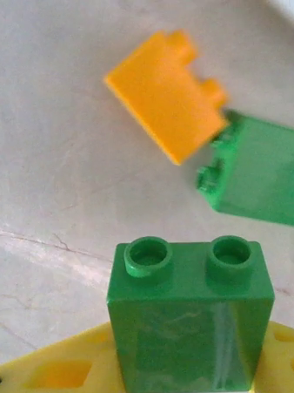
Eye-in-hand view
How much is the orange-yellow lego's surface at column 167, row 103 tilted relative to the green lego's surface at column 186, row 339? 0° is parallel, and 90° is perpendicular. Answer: 18 degrees.
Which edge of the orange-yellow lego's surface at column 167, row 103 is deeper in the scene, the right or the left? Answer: Right.
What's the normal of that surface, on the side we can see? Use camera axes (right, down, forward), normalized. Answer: x=0.14, y=0.31, z=-0.94
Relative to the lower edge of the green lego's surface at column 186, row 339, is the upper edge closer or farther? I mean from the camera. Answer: Closer.
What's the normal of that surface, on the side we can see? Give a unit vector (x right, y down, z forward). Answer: x=-0.07, y=0.52, z=-0.85
